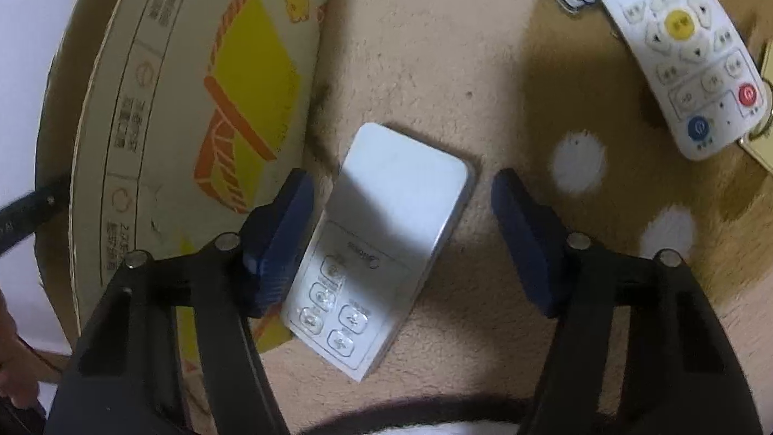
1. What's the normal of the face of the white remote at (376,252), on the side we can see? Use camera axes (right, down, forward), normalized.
x=-0.46, y=0.00, z=-0.89
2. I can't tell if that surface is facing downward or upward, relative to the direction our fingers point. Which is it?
Up
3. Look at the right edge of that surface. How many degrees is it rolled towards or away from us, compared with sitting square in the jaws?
25° towards
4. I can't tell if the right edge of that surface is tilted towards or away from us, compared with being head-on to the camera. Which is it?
Towards
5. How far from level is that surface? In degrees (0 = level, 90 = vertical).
2°
